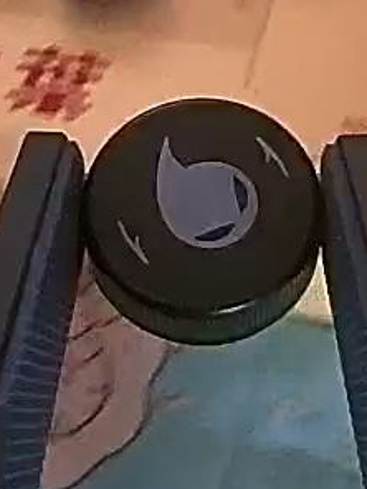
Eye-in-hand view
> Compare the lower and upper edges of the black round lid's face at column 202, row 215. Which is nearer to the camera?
The lower edge.
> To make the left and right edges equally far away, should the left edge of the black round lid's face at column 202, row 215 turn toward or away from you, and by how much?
Turn it 2 deg away from me.
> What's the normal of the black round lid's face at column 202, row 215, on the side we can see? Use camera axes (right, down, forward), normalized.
[0.01, -0.31, -0.95]
